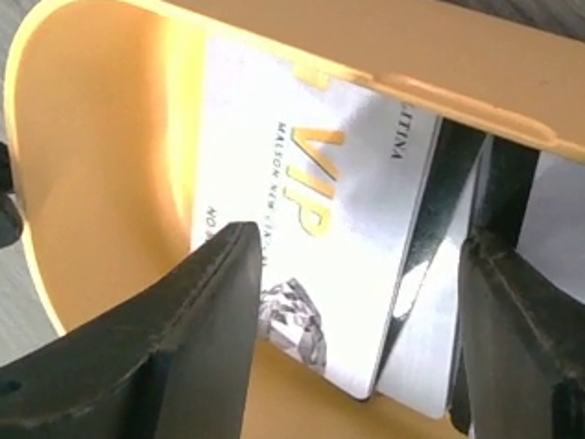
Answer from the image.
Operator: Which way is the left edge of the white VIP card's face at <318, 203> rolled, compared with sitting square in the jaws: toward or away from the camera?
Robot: Away.
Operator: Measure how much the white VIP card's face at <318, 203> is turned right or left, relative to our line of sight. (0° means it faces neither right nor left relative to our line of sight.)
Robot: Left by 39°.
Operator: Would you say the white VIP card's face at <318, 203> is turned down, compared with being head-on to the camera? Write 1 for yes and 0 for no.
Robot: 1
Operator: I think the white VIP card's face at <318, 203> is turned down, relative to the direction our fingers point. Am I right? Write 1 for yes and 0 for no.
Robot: 0
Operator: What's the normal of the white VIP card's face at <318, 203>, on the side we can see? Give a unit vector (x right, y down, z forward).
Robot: x=-0.59, y=0.42, z=-0.68
